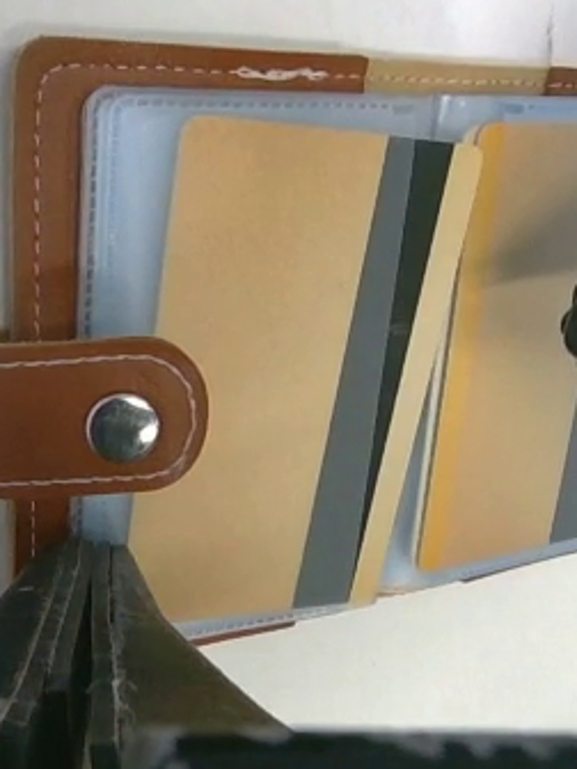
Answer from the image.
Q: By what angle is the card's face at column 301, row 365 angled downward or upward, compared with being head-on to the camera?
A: Down by 20 degrees
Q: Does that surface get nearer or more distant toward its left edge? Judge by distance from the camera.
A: Nearer
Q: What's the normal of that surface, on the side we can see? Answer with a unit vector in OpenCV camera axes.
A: (0.49, 0.31, -0.81)
